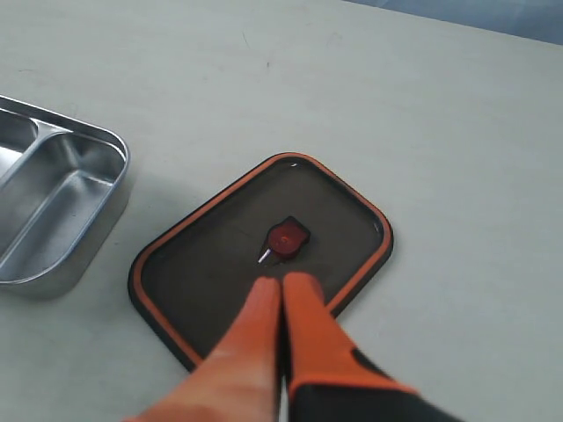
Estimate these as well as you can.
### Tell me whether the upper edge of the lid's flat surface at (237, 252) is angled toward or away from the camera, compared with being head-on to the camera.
away from the camera

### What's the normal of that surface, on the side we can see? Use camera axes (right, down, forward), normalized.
(0.11, -0.54, -0.83)

